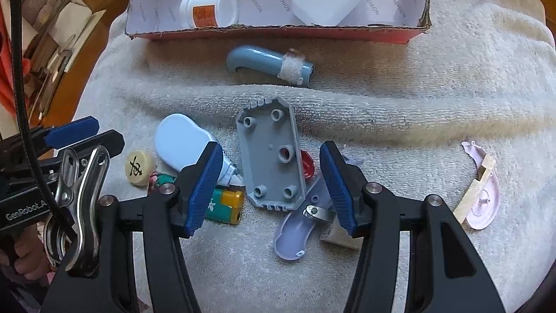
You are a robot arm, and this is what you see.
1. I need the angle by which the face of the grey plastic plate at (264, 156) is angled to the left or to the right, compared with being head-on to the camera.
left by 22 degrees
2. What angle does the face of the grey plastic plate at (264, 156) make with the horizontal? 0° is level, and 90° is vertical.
12 degrees
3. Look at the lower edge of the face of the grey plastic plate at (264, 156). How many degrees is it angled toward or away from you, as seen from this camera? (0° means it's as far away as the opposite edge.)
0 degrees
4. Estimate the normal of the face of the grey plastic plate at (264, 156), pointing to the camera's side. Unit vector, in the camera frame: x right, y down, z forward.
(-0.32, 0.00, -0.95)
